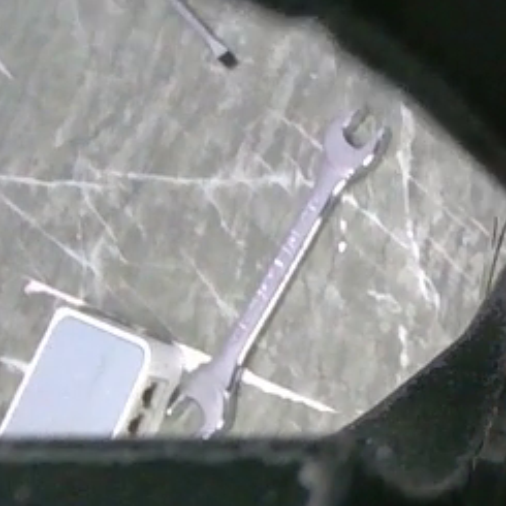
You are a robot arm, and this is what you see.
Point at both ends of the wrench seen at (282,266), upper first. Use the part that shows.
(368,115) and (188,432)
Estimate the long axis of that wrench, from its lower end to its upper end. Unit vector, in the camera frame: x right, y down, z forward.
(0.47, -0.88, -0.07)
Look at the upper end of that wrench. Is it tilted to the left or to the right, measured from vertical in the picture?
to the right
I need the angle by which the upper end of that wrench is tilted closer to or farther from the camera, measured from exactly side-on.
4 deg closer to the camera
